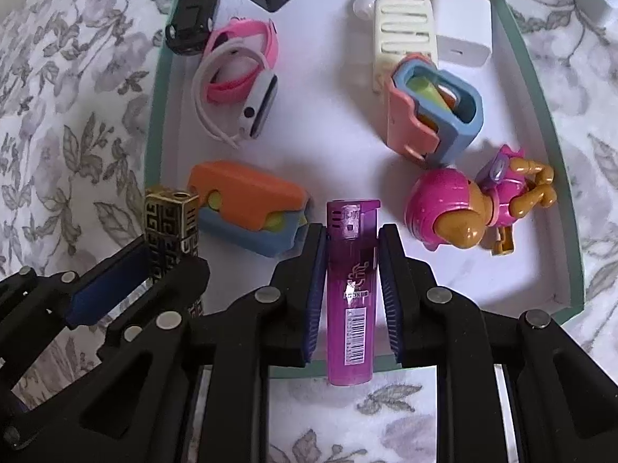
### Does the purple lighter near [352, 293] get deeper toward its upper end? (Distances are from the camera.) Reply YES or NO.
NO

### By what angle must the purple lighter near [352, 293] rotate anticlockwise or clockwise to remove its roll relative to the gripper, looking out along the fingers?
turn it anticlockwise by 3 degrees

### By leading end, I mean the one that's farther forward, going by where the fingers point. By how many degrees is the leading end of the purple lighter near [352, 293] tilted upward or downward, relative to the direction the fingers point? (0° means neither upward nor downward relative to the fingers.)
upward by 71 degrees

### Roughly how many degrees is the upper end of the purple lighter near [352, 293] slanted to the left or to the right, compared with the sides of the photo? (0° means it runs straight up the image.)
to the right by 3 degrees

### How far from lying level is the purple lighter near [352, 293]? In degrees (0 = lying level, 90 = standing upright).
12 degrees

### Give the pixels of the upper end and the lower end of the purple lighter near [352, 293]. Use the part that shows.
[356, 199] and [346, 385]

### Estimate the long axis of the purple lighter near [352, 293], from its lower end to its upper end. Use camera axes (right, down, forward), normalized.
[0.04, -0.98, -0.18]

